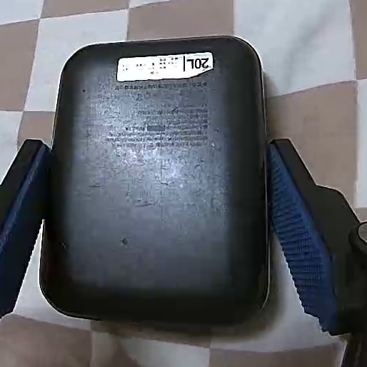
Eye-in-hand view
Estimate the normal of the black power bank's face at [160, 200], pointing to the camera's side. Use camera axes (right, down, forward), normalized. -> [-0.18, -0.08, -0.98]
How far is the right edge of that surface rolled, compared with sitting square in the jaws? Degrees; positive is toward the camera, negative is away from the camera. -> 14
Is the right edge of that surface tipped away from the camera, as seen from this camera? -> No
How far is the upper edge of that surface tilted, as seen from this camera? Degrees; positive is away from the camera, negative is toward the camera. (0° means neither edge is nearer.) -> 3
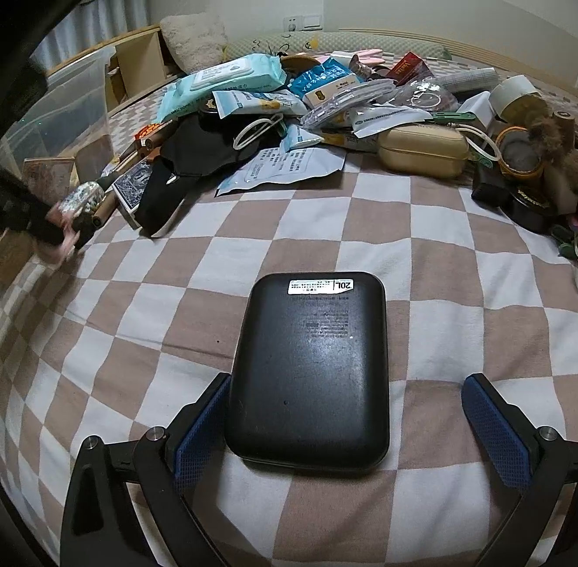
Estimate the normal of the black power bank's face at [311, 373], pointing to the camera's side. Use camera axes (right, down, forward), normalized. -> [-0.22, -0.59, -0.78]
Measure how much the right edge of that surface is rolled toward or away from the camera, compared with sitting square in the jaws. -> 2° toward the camera
